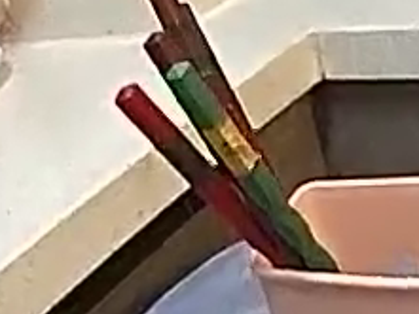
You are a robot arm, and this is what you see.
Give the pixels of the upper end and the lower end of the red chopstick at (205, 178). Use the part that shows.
(122, 87) and (290, 268)
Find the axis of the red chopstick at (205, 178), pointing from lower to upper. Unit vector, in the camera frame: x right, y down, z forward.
x=-0.61, y=-0.65, z=-0.45
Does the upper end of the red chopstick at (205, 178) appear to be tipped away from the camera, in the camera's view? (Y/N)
N
